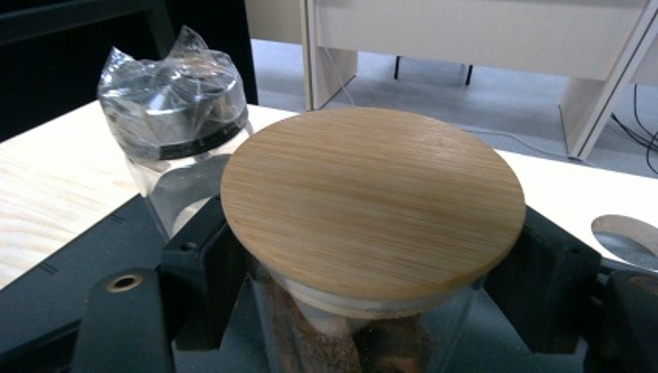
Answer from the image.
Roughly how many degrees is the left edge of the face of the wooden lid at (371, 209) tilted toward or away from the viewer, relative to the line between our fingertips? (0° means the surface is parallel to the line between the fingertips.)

0°

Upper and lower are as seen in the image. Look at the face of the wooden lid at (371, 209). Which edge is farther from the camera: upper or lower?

upper

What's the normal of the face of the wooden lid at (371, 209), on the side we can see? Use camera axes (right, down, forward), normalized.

(0.01, -0.76, -0.65)

